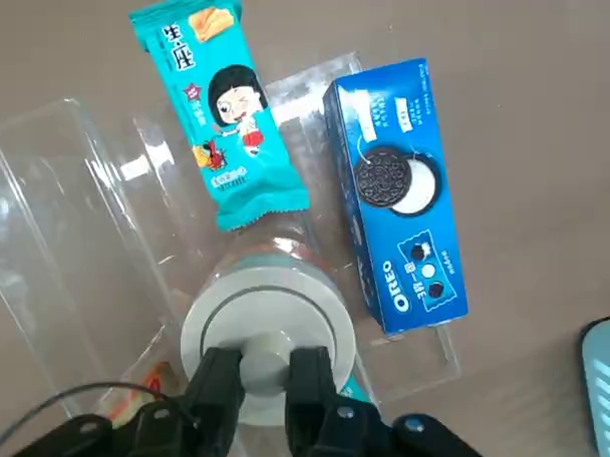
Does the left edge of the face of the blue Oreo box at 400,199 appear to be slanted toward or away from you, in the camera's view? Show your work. Normal (right, down, forward): [0.07, 0.13, -0.99]
Result: toward
